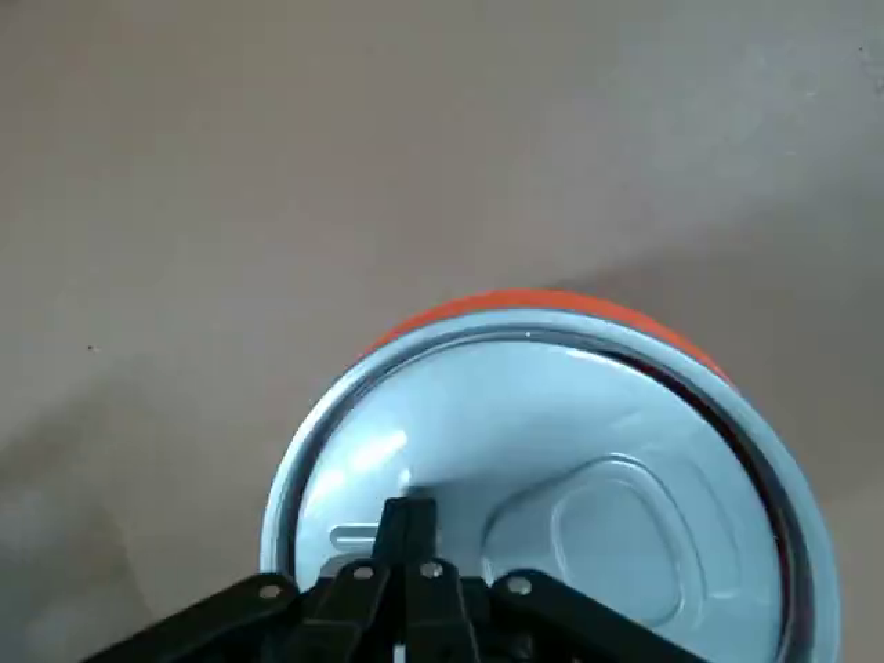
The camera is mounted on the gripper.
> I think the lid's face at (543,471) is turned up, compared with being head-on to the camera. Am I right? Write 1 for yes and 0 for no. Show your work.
Normal (right, down, forward): x=-0.19, y=0.08, z=-0.98
Result: 0
